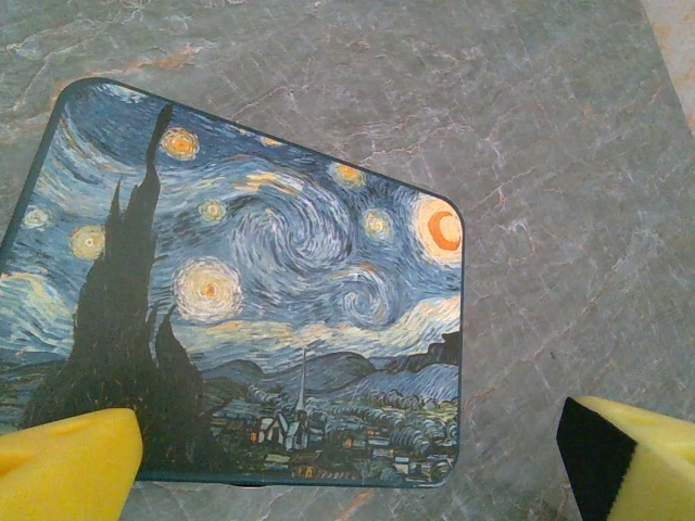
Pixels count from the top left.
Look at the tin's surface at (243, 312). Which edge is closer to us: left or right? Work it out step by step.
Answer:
Normal (right, down, forward): (0.45, -0.23, -0.86)
Result: Left.
